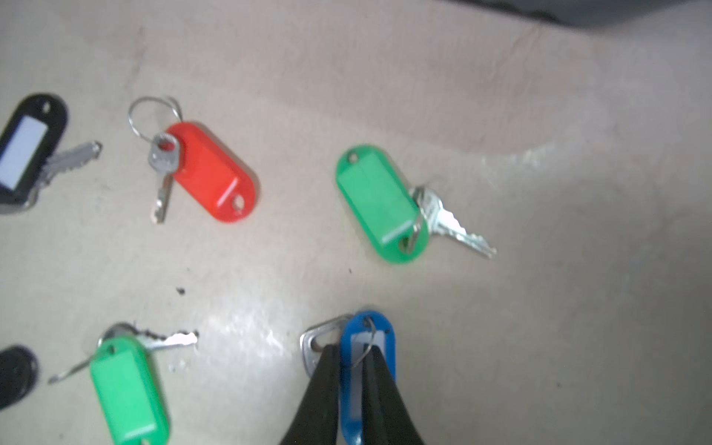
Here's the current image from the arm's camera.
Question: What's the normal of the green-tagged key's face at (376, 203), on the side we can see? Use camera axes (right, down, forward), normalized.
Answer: (-0.09, -0.08, -0.99)

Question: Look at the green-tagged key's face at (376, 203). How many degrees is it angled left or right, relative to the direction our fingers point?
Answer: left by 7°

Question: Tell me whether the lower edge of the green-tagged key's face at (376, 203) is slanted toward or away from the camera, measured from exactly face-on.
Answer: toward

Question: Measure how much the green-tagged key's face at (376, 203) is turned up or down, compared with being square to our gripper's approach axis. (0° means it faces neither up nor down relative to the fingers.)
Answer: up by 32°

